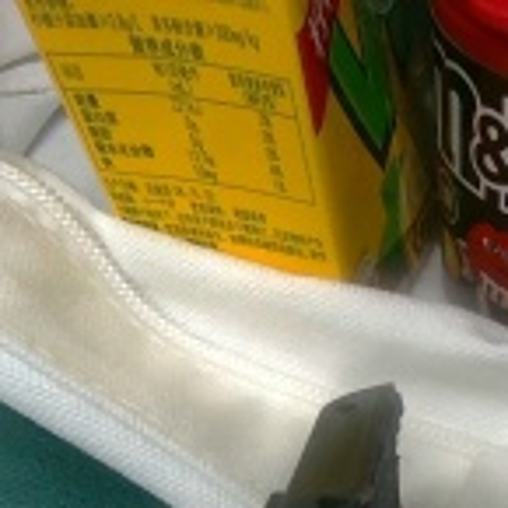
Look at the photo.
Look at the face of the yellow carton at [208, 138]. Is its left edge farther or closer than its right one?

farther

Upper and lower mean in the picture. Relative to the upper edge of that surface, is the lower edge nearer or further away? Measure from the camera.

further away

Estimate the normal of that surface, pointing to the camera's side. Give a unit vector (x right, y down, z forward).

[-0.42, 0.61, -0.67]

